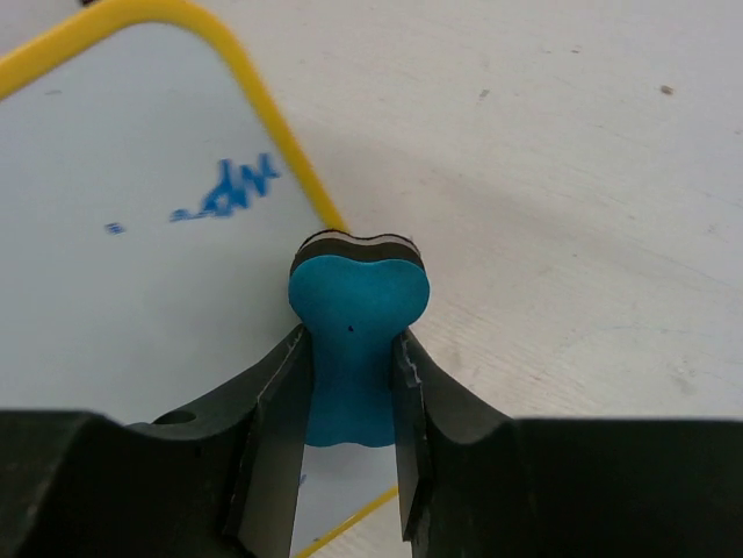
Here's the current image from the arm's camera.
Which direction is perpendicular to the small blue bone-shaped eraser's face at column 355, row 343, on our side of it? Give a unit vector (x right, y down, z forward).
x=0.04, y=0.46, z=-0.89
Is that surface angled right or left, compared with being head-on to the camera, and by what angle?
0 degrees
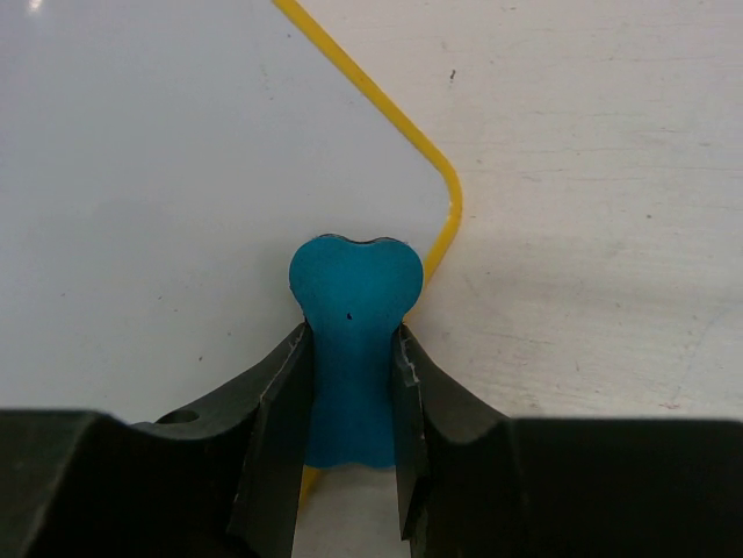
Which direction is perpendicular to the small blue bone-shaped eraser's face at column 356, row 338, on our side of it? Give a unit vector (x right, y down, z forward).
x=0.05, y=0.25, z=-0.97
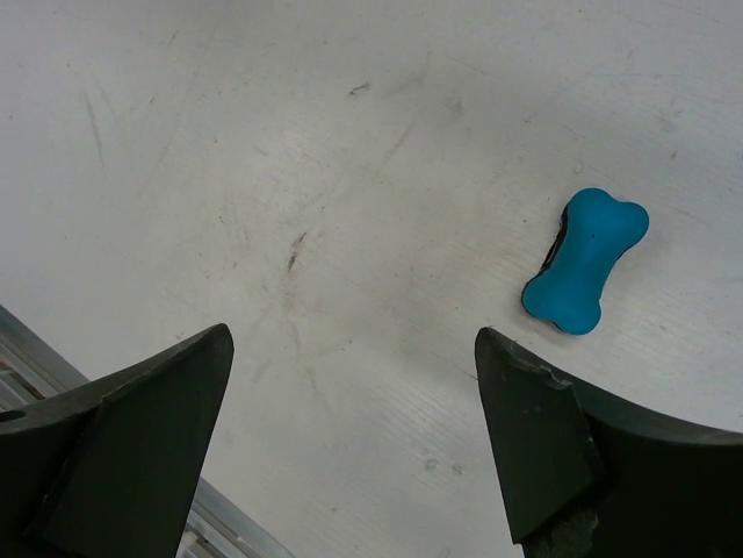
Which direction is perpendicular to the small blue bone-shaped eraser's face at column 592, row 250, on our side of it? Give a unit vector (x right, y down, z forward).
x=-0.28, y=-0.08, z=-0.96
